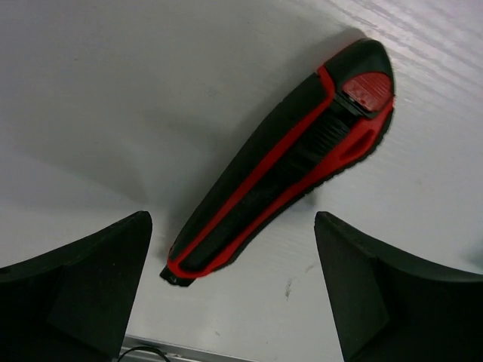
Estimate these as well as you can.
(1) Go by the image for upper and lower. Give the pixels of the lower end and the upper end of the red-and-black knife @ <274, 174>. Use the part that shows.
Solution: <167, 282> and <392, 53>
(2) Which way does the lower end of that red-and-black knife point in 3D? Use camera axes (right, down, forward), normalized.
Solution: [-0.58, 0.64, 0.51]
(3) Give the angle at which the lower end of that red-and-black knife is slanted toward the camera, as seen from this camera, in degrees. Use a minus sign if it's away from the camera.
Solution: -33
